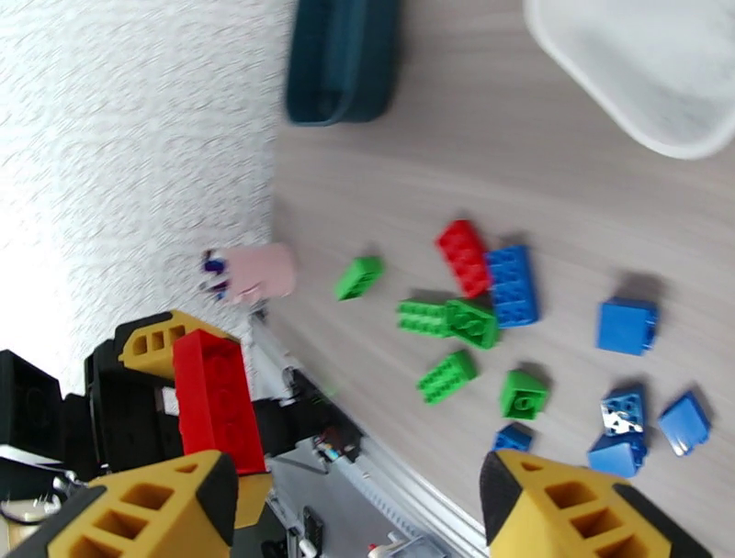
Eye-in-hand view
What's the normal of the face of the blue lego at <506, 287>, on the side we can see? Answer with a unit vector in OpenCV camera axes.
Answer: (-0.78, 0.09, -0.62)
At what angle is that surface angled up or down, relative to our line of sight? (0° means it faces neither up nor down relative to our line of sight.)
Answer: 7 degrees down
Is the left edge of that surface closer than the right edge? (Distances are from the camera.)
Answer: no
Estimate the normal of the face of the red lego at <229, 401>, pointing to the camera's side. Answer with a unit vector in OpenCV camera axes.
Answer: (0.80, -0.49, -0.36)
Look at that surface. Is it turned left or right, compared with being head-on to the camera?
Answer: right
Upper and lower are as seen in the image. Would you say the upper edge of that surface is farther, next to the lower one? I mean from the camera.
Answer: yes
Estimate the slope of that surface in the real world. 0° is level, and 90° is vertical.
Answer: 62 degrees
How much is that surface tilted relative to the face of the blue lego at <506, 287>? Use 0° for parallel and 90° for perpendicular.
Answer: 64 degrees
